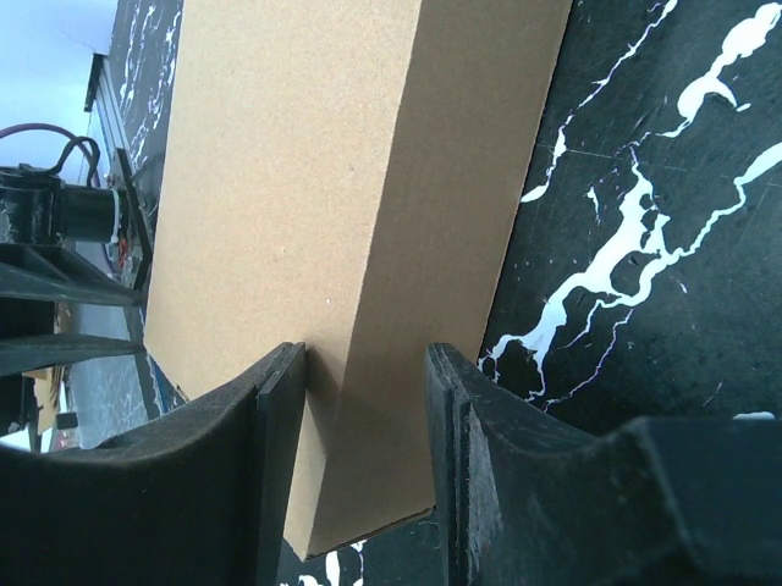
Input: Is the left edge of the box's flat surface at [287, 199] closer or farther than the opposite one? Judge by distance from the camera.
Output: Farther
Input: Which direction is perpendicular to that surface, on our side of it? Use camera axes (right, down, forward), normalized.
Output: [-0.72, -0.02, -0.69]
